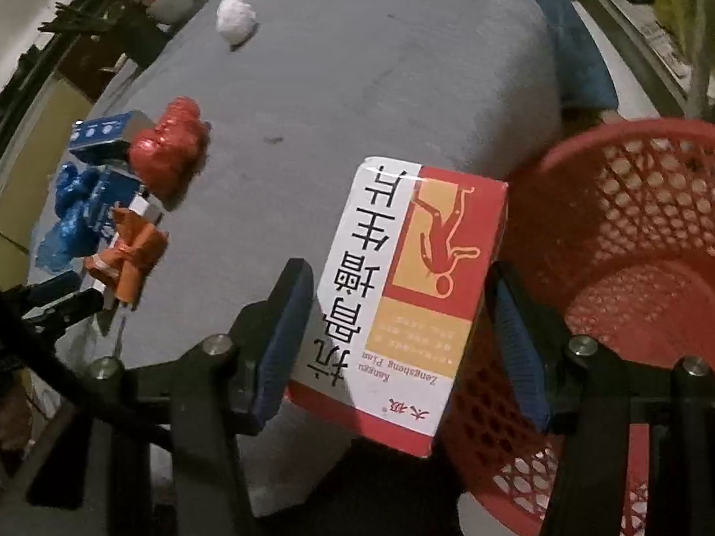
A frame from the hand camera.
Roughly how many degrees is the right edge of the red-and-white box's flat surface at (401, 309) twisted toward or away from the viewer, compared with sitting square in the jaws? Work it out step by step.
Normal (right, down, forward): x=-0.33, y=-0.13, z=-0.94
Line between the fingertips: x=1.00, y=0.01, z=-0.09
Result: Toward the viewer by 14 degrees.
